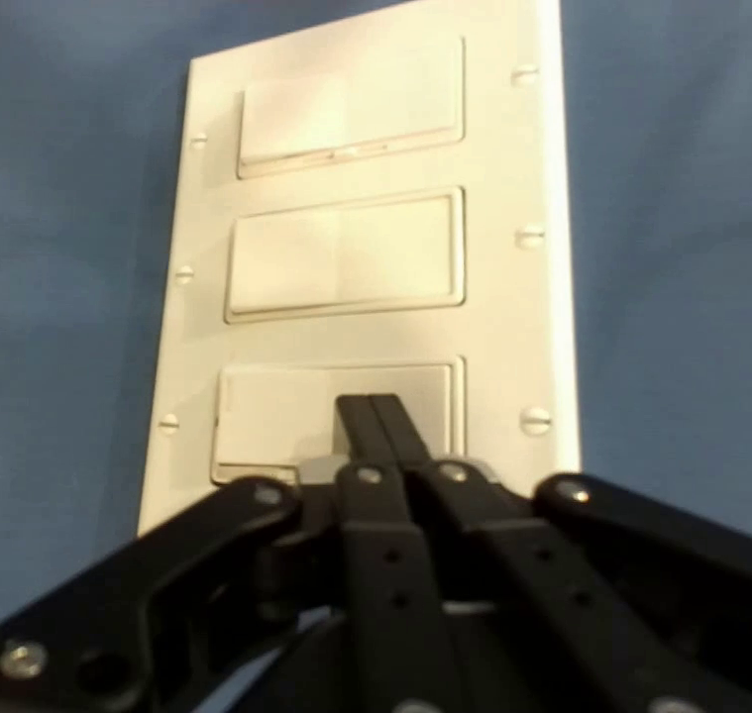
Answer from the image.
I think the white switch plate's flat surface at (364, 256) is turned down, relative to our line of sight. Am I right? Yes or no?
No.
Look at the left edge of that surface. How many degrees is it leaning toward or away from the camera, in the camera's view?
Away by 16°.
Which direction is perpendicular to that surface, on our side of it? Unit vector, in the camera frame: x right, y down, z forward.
[-0.24, -0.28, -0.93]
